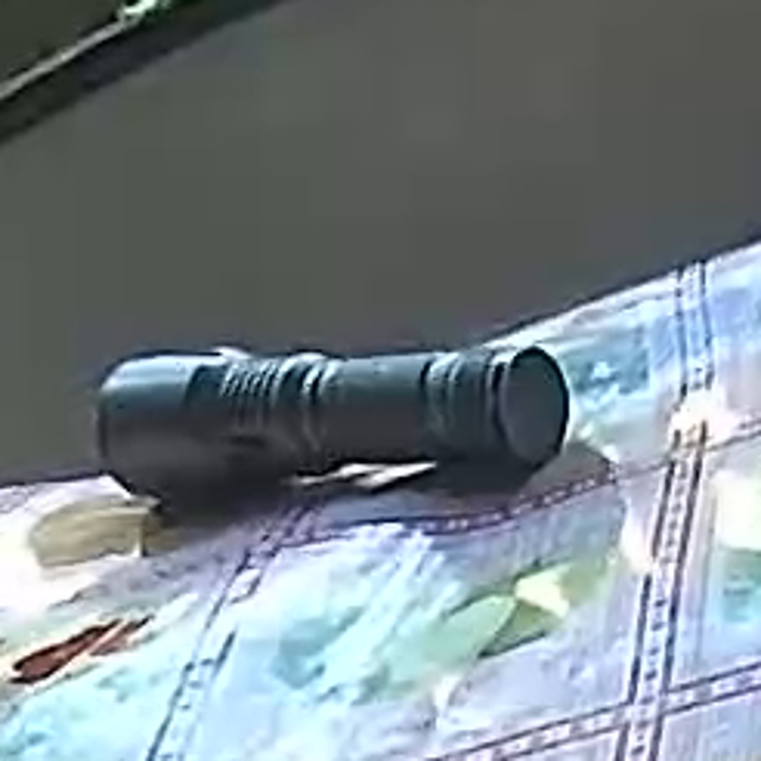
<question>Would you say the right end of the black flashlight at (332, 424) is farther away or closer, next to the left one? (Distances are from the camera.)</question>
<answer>Closer.</answer>
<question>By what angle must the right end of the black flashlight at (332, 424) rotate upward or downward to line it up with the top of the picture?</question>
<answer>Turn it 3° downward.</answer>
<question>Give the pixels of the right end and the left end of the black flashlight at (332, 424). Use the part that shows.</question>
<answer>(572, 414) and (92, 442)</answer>
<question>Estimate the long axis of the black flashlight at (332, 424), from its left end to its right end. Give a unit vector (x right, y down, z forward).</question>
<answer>(0.82, -0.06, -0.56)</answer>
